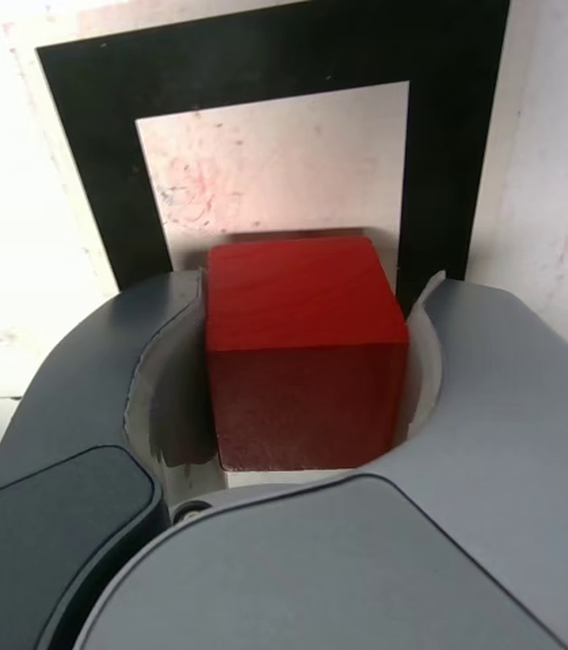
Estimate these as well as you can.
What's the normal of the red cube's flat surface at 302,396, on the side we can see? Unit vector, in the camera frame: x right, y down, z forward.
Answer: (0.05, 0.56, -0.83)
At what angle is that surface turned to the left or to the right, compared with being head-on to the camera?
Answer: Right by 5°.
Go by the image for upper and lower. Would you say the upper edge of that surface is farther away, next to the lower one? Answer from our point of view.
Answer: No.
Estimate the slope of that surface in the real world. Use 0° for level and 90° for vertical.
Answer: 7°.
